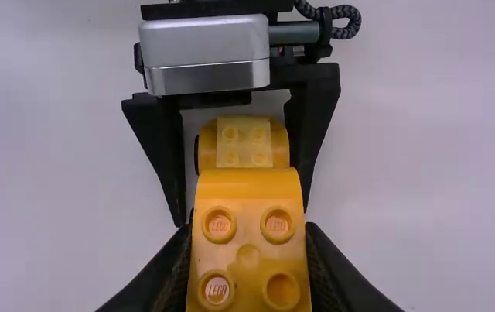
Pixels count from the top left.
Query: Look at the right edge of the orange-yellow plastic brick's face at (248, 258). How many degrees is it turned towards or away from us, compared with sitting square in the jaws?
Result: 0 degrees
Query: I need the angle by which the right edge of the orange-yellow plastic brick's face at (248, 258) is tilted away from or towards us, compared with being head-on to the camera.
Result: towards by 1 degree
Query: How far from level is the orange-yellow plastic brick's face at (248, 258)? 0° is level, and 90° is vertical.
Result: 3 degrees
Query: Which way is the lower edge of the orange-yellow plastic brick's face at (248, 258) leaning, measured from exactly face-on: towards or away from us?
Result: towards
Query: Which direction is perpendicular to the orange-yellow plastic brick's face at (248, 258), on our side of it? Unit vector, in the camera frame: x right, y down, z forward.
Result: [-0.02, -0.45, -0.89]
